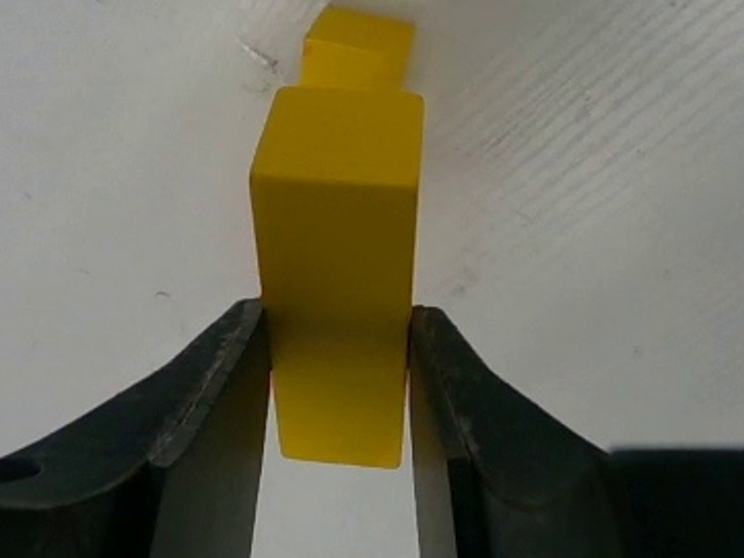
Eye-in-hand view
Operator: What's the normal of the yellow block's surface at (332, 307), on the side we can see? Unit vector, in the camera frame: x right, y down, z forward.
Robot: [-0.09, 0.68, -0.73]
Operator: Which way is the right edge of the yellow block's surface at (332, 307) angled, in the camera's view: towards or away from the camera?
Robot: towards the camera
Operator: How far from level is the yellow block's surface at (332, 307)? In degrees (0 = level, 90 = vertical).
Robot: 8°
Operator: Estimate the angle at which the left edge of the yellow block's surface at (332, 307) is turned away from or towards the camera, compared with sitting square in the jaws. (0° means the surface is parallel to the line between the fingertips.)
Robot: away from the camera by 5°
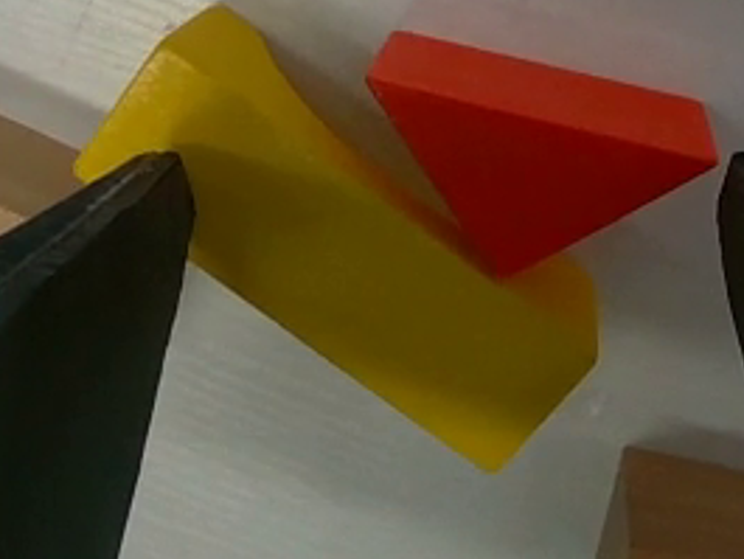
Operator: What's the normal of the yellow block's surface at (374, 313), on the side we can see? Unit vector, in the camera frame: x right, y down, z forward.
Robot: [-0.14, 0.43, -0.89]
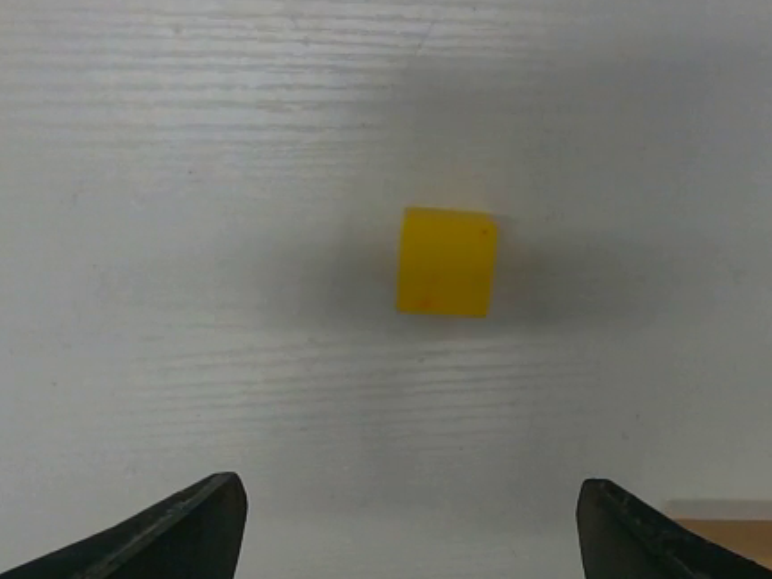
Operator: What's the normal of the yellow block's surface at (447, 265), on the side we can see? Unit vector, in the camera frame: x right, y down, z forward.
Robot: [-0.05, 0.24, -0.97]
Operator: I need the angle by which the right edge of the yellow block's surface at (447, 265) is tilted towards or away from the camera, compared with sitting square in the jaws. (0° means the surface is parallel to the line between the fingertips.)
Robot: away from the camera by 1°
